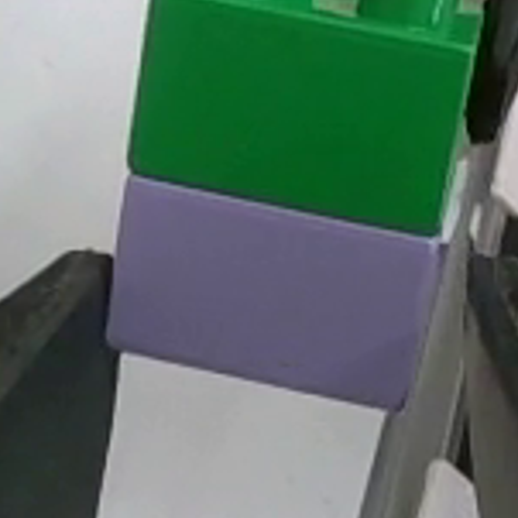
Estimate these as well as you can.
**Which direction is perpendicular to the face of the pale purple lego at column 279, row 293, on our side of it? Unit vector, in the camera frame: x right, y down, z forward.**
[-0.13, 0.28, -0.95]

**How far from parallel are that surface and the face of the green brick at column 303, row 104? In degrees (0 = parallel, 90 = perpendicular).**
2 degrees

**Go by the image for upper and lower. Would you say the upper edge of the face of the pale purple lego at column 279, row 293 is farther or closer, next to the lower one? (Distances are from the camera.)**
closer

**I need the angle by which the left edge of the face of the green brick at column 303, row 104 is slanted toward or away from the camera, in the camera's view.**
7 degrees away from the camera

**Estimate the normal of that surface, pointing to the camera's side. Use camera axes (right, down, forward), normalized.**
[-0.15, 0.25, -0.96]

